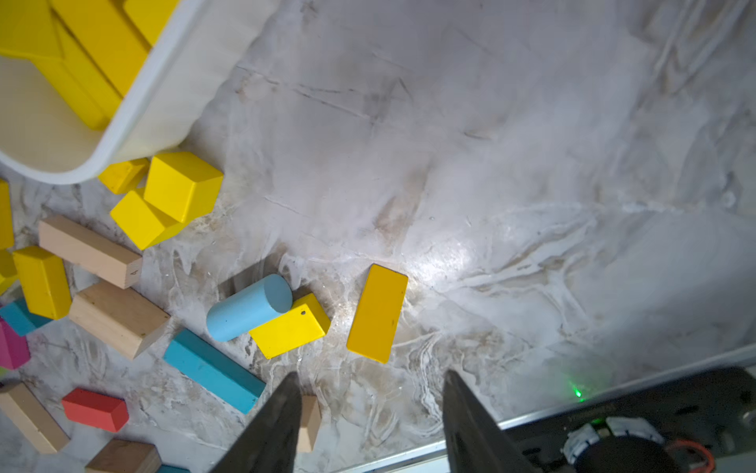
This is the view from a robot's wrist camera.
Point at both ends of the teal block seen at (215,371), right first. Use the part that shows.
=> (256,401) and (172,340)
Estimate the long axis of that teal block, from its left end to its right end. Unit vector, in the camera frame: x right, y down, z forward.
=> [0.78, 0.62, 0.12]
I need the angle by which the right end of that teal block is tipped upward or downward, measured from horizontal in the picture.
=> down by 36°
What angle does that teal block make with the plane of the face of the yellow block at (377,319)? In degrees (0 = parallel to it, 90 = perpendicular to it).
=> 11°
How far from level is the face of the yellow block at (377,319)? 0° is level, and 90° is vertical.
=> 46°
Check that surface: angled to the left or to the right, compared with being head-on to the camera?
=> right
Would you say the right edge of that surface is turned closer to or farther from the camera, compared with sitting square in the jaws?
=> farther
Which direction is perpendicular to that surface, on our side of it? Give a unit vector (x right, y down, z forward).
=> [0.19, -0.38, -0.91]
